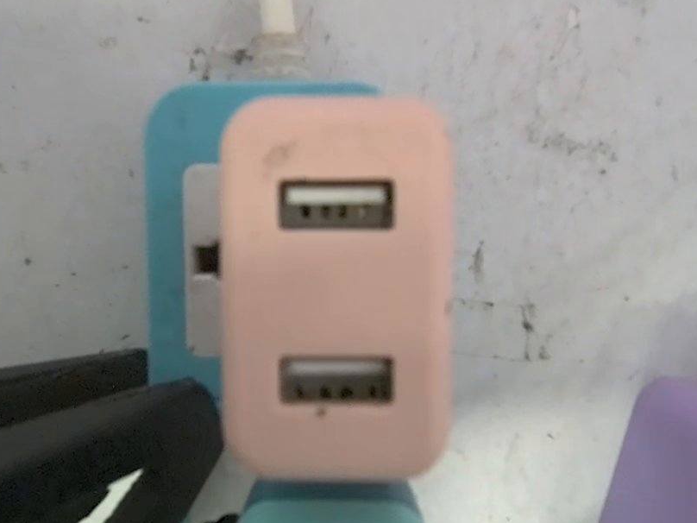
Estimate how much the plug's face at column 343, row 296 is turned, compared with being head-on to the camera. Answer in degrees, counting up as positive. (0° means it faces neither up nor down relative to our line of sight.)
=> -8
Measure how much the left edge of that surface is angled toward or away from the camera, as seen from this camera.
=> toward the camera by 1°
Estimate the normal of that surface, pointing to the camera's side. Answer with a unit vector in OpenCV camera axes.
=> [0.03, 0.08, -1.00]
